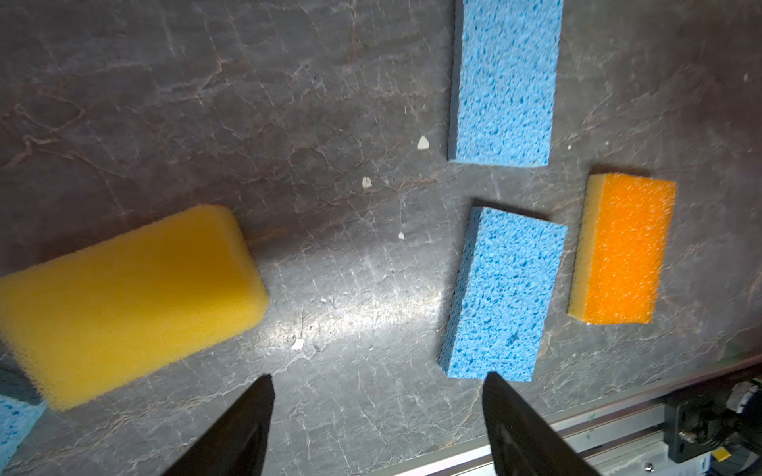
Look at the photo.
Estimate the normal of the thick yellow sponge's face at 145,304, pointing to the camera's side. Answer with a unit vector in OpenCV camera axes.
(0.23, 0.13, -0.96)
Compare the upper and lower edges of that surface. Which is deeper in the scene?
the lower edge
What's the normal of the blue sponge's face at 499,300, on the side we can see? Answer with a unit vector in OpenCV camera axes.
(0.23, 0.13, -0.96)
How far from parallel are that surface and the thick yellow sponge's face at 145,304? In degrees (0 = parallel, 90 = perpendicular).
0 degrees
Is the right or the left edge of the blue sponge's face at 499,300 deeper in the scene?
the right edge
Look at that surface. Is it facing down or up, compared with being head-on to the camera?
down
